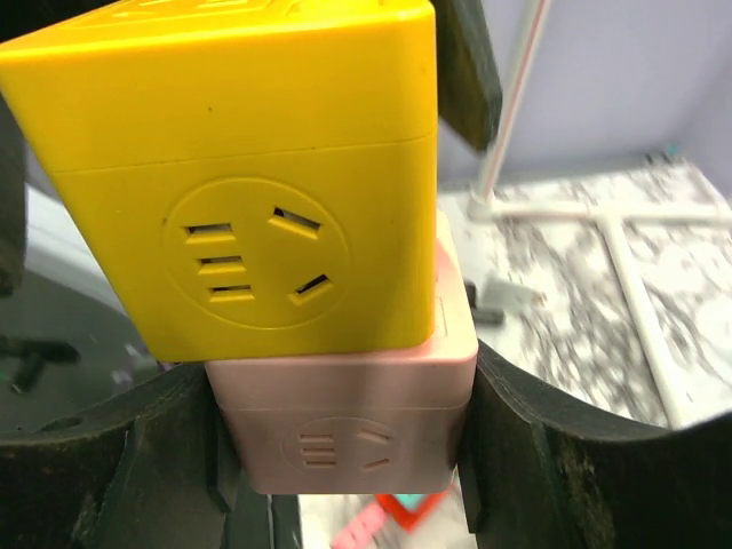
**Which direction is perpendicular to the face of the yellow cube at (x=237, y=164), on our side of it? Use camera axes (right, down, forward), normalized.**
(0.03, 0.60, -0.80)

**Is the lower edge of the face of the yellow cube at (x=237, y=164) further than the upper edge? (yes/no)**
yes

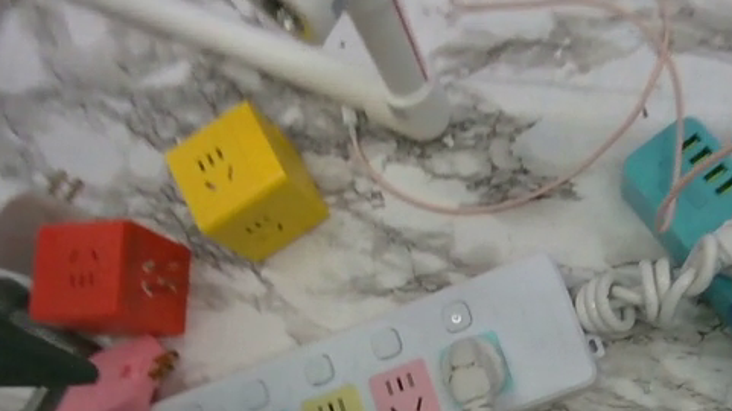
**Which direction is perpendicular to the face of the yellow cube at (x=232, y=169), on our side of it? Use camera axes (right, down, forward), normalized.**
(-0.36, -0.36, -0.86)

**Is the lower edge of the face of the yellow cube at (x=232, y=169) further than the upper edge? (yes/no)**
no

